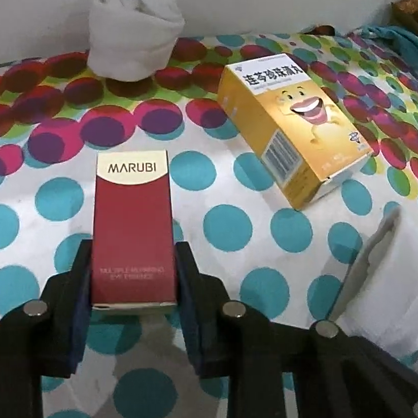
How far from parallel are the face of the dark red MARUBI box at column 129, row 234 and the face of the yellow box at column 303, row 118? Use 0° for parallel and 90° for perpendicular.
2 degrees.
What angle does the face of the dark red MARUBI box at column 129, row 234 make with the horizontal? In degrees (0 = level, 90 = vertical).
1 degree.
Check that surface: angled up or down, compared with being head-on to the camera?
Up.
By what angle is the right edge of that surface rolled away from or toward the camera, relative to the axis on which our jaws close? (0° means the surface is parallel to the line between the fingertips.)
0 degrees.
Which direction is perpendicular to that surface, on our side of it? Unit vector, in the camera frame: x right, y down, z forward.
(0.22, -0.44, -0.87)
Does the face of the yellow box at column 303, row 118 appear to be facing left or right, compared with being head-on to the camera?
Right.
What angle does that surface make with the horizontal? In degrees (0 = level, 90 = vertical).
2 degrees.
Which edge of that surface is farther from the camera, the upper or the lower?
The upper edge.
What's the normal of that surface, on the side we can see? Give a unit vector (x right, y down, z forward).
(0.20, -0.43, -0.88)
